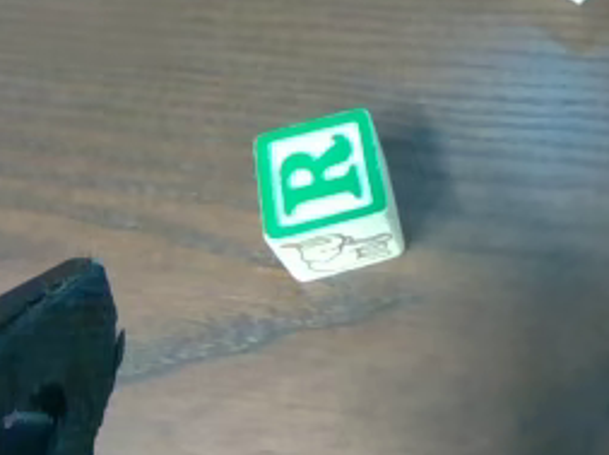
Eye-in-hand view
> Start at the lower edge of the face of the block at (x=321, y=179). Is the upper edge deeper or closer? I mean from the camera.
deeper
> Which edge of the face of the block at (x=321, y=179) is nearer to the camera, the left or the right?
the right edge
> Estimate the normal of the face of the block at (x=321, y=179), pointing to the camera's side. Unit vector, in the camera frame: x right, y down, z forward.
[-0.25, -0.35, -0.91]
